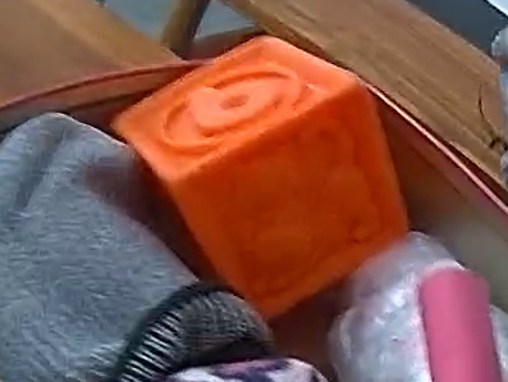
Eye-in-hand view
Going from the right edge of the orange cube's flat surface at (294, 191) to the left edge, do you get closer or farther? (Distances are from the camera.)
closer

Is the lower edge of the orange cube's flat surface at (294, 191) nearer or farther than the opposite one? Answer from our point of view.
farther

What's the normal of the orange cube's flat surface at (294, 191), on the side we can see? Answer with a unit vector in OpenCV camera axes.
x=0.40, y=0.30, z=-0.87

